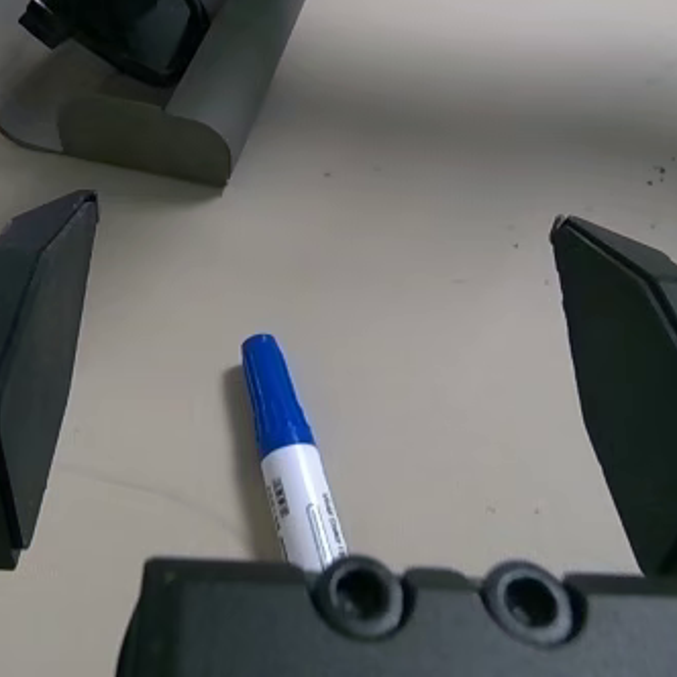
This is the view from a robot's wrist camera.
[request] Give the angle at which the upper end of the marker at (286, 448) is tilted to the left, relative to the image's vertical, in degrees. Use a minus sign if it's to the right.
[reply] 15
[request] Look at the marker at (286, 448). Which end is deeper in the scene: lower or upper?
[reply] the upper end
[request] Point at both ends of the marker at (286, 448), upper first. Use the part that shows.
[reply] (256, 335) and (319, 571)
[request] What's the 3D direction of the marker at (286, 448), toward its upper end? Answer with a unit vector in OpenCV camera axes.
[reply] x=-0.28, y=-0.79, z=0.55
